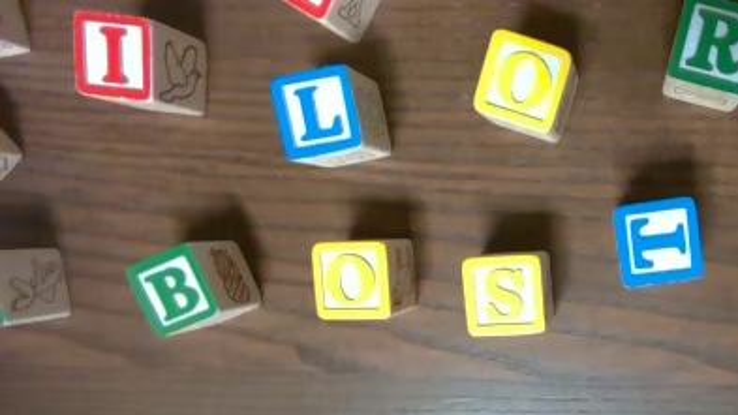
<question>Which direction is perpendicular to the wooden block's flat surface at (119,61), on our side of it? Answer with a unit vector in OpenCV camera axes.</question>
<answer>(-0.39, -0.02, -0.92)</answer>
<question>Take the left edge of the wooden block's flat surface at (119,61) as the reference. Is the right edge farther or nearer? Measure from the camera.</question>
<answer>Nearer</answer>
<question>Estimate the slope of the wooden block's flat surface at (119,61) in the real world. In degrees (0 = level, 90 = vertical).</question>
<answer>0°</answer>
